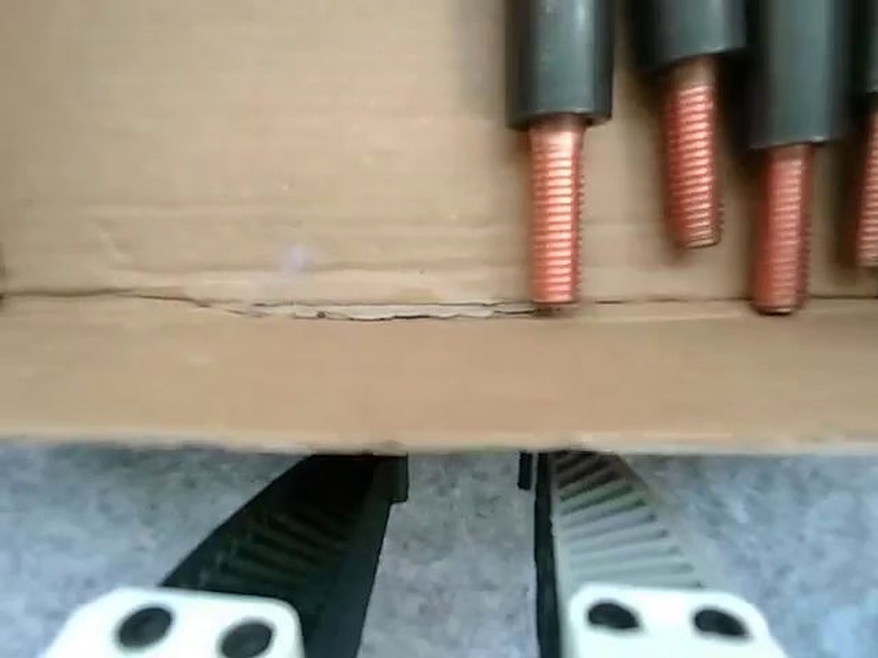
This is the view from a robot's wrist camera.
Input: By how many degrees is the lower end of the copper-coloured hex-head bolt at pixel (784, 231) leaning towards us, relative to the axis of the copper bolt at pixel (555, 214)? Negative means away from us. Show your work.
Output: Ends: lower (776, 313); upper (791, 145)
Axis, upper to lower (right, down, forward): [0.06, 0.96, 0.28]
Other ends: lower (553, 309); upper (557, 114)
Other axis, upper to lower: [0.01, 0.99, 0.16]
Result: -8
